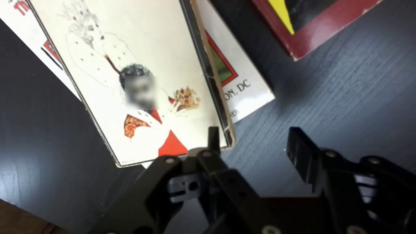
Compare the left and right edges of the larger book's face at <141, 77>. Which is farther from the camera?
left
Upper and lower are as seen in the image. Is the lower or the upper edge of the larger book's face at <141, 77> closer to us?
upper
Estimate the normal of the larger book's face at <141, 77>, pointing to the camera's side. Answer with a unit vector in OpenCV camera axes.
(-0.10, 0.41, -0.91)
